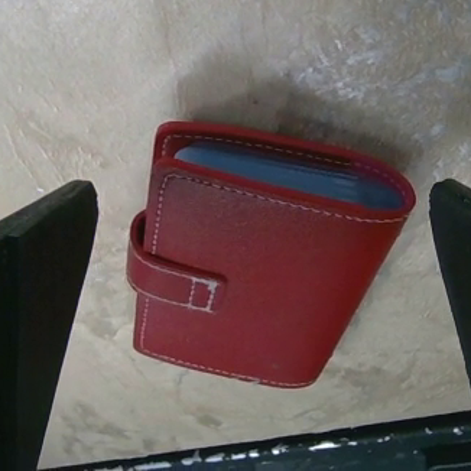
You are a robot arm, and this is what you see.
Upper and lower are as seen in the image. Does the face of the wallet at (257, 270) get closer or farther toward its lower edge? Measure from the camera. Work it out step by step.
Normal (right, down, forward): [-0.12, 0.76, -0.64]
Result: Farther.
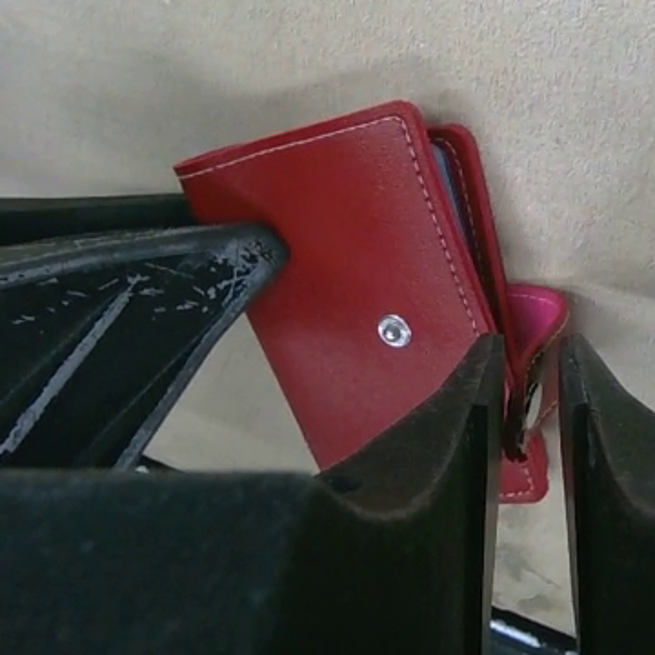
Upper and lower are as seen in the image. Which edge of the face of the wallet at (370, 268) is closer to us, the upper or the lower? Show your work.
Normal (right, down, forward): [-0.54, 0.49, -0.68]
Result: Upper.
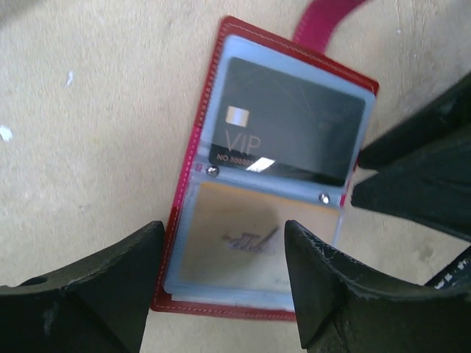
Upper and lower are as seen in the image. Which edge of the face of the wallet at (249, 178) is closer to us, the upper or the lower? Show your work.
Normal (right, down, forward): [0.28, 0.14, -0.95]
Result: Upper.
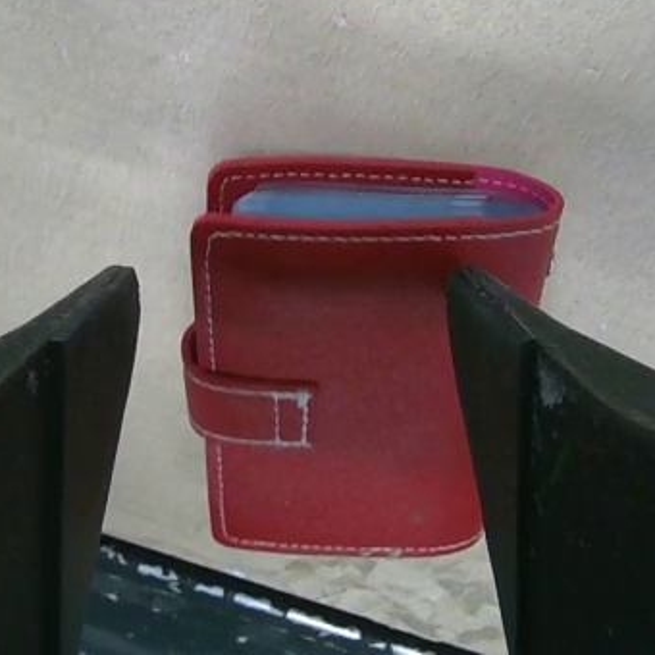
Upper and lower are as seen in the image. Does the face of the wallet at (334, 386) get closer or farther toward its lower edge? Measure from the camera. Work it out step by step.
Normal (right, down, forward): [0.04, 0.62, -0.78]
Result: Farther.
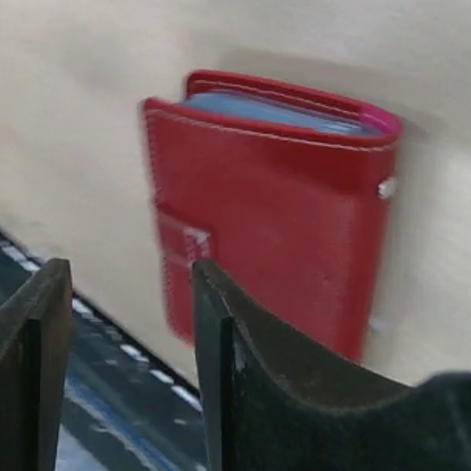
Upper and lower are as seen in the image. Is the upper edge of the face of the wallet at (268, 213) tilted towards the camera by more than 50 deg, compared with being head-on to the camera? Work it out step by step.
Normal (right, down, forward): [-0.48, 0.49, -0.73]
Result: Nope.
